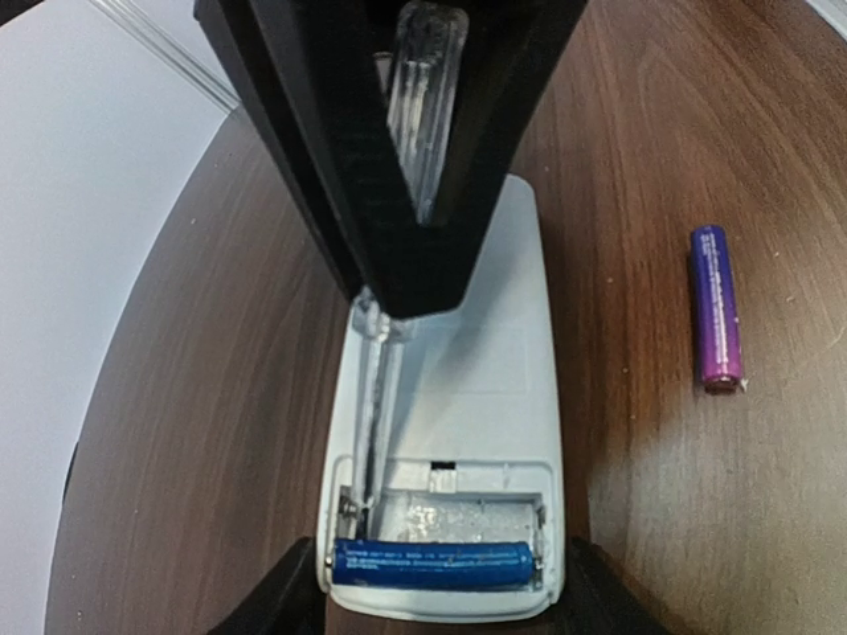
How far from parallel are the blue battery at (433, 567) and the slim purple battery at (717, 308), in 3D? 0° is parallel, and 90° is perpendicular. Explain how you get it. Ends: right (533, 566); left (333, 560)
Axis, left to right (right, down, forward): [1.00, 0.06, 0.02]
Other ends: upper (706, 225); lower (721, 391)
Other axis, lower to upper: [0.20, -0.90, 0.39]
Result: 81°
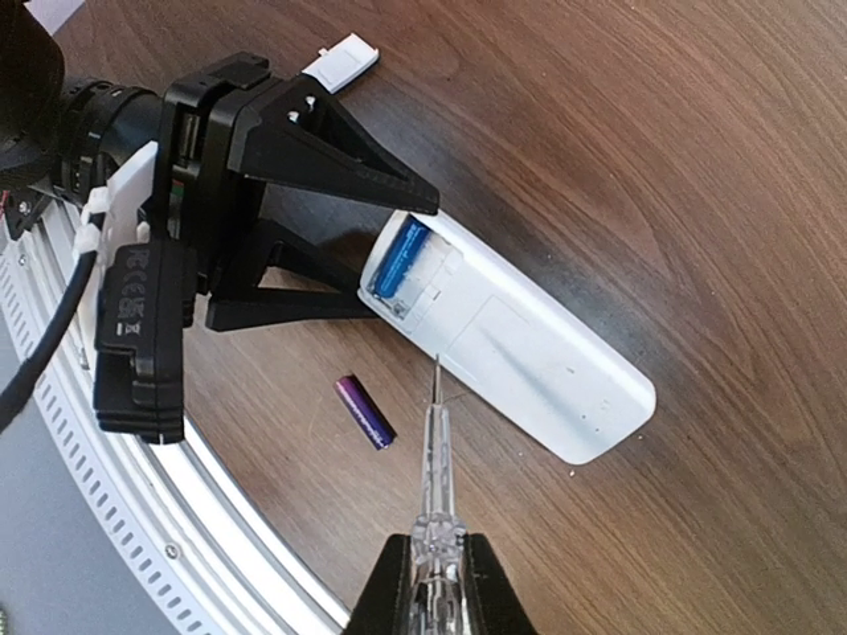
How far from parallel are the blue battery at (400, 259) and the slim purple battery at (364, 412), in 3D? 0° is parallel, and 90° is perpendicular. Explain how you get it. Ends: upper (420, 221); lower (379, 297)
Axis, lower to upper (right, down, forward): [0.43, -0.68, -0.59]
Other ends: upper (341, 378); lower (388, 445)
Other axis, lower to upper: [-0.57, -0.81, 0.09]
Result: 75°
